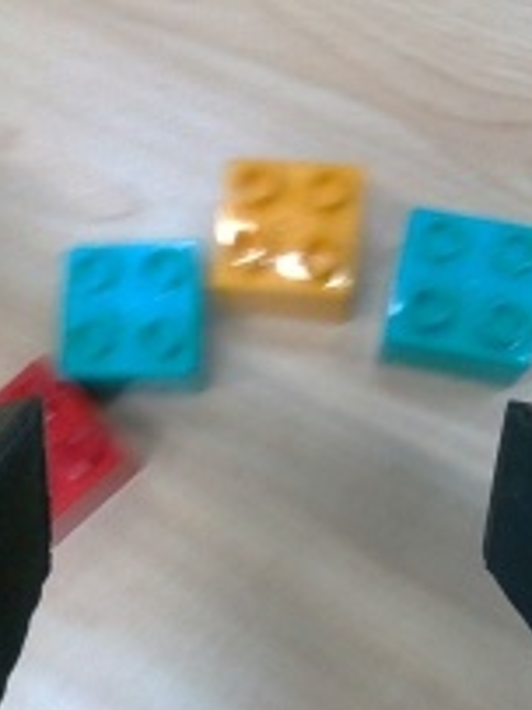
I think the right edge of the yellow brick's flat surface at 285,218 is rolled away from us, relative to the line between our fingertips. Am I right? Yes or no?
No.

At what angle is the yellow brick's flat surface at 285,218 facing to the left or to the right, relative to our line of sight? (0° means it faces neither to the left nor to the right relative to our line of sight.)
Left by 2°.

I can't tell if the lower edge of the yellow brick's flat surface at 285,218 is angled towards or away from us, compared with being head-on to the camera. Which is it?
Towards.

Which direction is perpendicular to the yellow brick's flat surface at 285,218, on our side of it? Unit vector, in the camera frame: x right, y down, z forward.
x=-0.05, y=-0.24, z=-0.97

